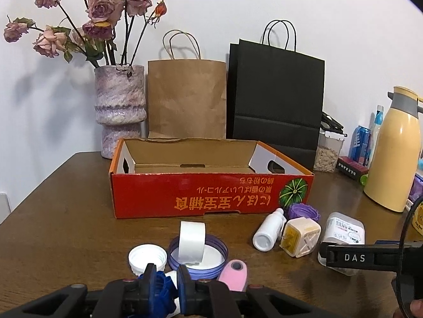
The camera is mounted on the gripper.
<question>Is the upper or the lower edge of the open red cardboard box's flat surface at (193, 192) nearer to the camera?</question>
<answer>Upper.</answer>
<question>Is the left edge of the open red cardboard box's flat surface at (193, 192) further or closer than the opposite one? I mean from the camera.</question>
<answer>Closer.</answer>
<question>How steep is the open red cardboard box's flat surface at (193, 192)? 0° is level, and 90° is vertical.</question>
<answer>87 degrees.</answer>
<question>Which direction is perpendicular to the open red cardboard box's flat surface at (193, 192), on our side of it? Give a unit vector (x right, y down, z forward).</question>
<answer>(0.28, 0.36, -0.89)</answer>
